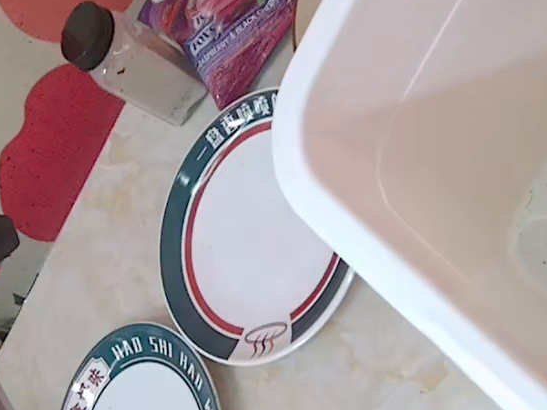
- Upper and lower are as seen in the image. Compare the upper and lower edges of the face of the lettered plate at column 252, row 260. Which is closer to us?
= lower
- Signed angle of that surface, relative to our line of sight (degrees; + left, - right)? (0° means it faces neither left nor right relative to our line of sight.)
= 40
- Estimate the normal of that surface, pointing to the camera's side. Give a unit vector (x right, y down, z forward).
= (-0.60, -0.28, -0.75)
